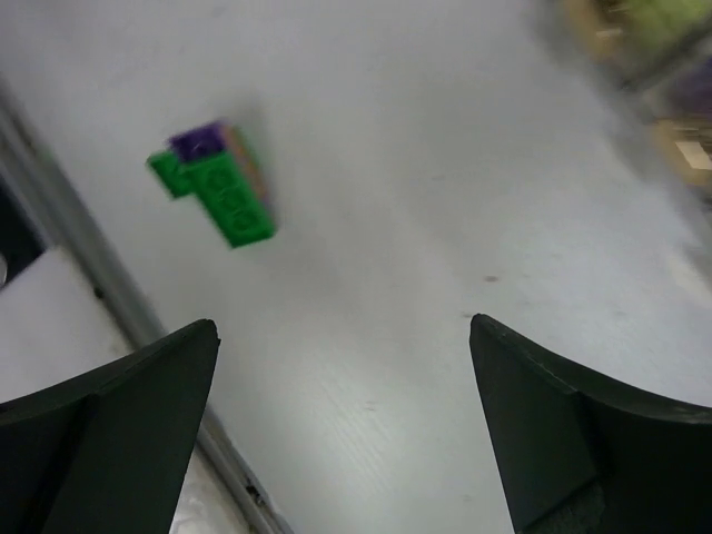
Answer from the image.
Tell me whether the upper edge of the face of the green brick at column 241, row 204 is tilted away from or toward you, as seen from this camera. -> Toward.
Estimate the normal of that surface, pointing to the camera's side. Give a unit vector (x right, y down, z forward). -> (0.07, 0.65, -0.75)
